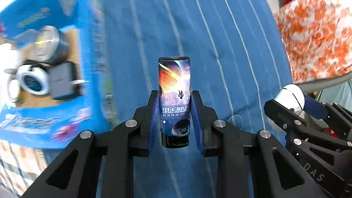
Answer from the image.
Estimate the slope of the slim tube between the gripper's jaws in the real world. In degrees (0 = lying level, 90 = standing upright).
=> 11 degrees
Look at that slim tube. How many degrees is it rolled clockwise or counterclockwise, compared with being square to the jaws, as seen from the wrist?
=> counterclockwise by 2 degrees
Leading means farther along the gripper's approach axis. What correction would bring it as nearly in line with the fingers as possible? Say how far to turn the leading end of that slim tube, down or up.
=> turn it down by 71 degrees
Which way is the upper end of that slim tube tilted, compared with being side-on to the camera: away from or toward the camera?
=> toward the camera
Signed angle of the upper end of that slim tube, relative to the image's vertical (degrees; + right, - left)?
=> -2
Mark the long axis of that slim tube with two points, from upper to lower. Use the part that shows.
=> x=173, y=57 and x=176, y=148
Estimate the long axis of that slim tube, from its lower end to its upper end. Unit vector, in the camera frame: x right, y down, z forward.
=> x=-0.03, y=-0.97, z=-0.24
